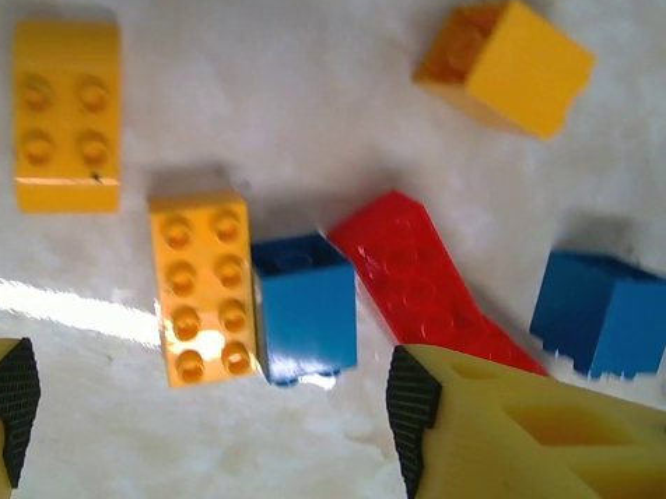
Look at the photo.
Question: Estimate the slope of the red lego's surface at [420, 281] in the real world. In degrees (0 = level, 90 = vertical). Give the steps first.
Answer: Normal (right, down, forward): (0.38, 0.38, -0.84)
Up: (0.38, 0.34, -0.86)
Result: 2°

